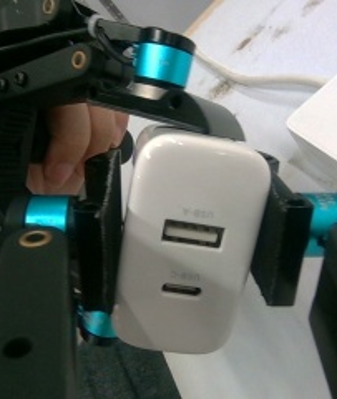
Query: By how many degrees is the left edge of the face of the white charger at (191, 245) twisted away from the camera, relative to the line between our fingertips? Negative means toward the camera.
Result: 0
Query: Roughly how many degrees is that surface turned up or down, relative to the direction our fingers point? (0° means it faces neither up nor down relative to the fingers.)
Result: 6° up.
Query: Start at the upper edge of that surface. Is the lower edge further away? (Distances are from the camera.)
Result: Yep.
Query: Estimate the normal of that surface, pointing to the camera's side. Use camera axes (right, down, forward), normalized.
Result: x=0.06, y=0.22, z=-0.97
